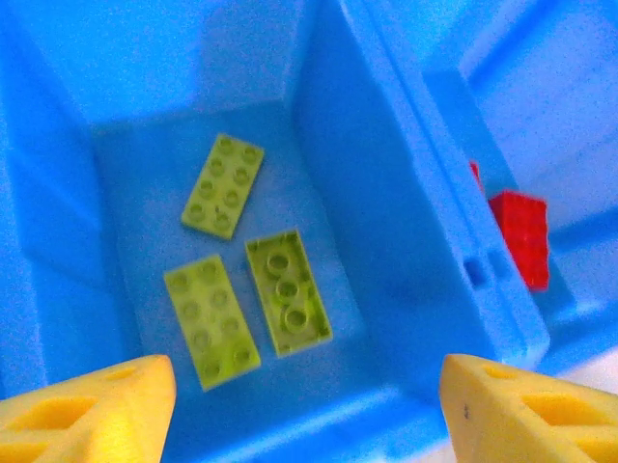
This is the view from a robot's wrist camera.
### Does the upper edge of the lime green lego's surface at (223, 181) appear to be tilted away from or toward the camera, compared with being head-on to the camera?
Away

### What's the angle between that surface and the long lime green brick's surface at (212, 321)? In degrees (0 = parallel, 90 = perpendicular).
4 deg

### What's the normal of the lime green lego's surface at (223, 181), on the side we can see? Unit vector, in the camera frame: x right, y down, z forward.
(0.24, -0.27, -0.93)

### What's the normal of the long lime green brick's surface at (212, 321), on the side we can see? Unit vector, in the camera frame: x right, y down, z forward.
(0.18, -0.29, -0.94)

